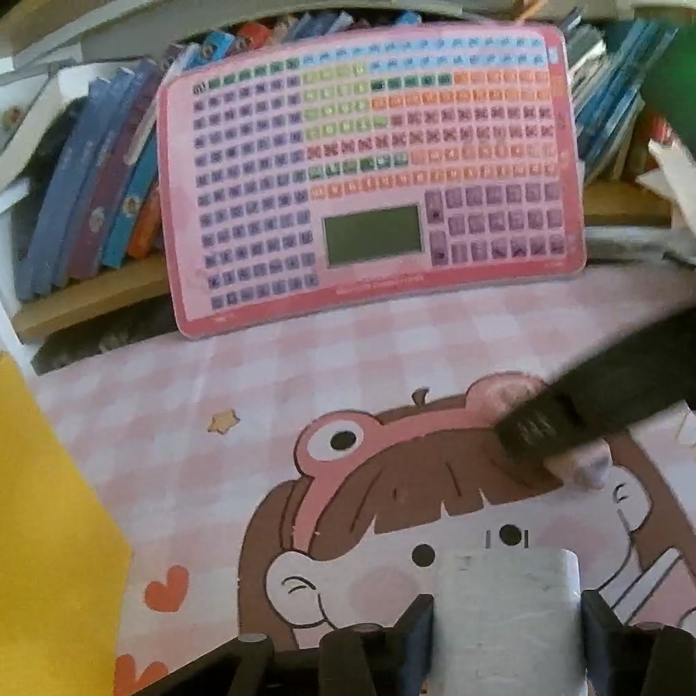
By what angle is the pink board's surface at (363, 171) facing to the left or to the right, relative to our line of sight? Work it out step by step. Normal (right, down, forward): x=-0.06, y=0.14, z=-0.99
Result: 2° left.
